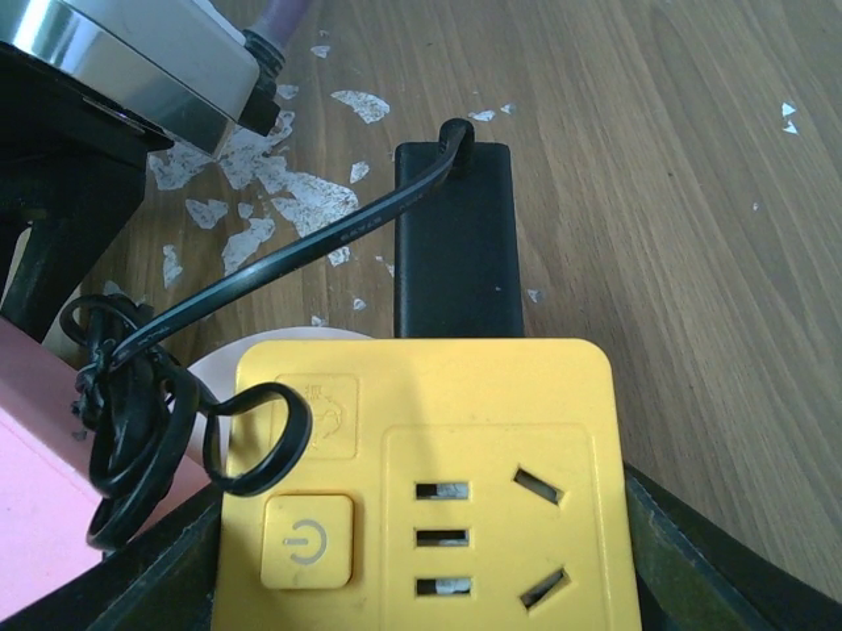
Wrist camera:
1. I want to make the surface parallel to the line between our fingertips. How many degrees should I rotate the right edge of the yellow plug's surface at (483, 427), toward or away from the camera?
turn it toward the camera by 2°
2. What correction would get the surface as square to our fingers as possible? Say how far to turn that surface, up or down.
turn it down by 43°
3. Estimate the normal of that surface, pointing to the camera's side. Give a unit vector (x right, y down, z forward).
[0.02, -0.29, -0.96]
